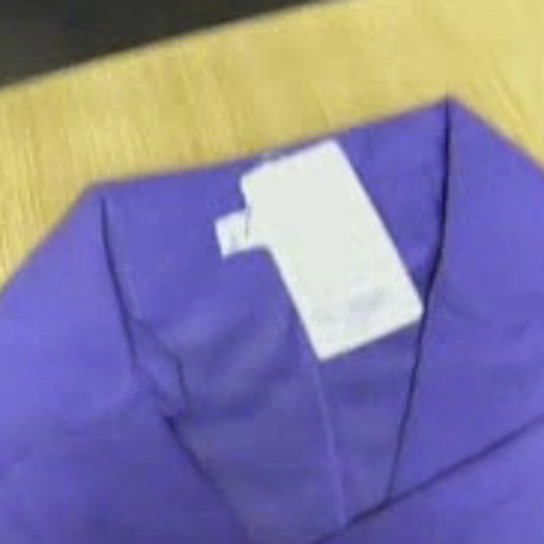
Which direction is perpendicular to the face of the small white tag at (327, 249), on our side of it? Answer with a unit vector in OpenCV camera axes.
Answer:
(-0.08, -0.38, -0.92)
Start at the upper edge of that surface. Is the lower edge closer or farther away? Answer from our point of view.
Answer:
closer
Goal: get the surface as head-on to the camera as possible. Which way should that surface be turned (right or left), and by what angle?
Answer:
turn it 2° right
